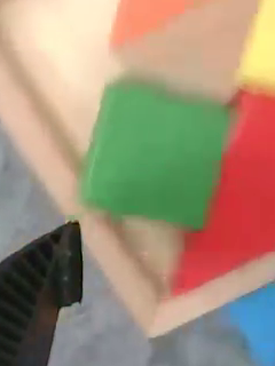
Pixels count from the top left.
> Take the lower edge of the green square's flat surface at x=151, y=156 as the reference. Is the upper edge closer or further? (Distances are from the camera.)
Closer
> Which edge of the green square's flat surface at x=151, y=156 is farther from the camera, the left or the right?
Right
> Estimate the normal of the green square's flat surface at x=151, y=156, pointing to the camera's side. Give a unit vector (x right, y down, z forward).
x=0.13, y=0.23, z=-0.96
